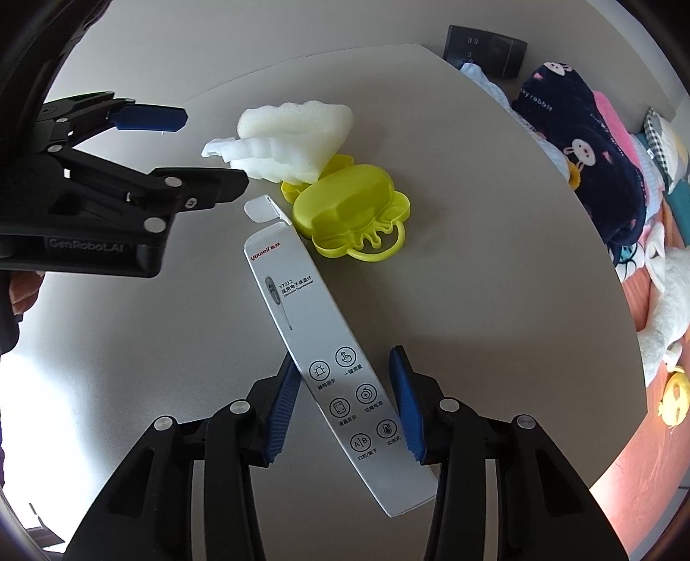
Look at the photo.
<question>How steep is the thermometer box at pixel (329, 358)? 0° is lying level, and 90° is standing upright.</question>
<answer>0 deg</answer>
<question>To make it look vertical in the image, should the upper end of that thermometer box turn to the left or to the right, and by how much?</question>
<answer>Turn it 28 deg right</answer>
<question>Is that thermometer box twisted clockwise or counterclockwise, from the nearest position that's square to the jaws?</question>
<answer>CCW</answer>
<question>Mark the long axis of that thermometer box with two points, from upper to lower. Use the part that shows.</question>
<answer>(254, 199) and (415, 508)</answer>
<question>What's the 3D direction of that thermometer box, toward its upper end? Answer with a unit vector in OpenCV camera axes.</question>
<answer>[-0.47, -0.84, 0.28]</answer>
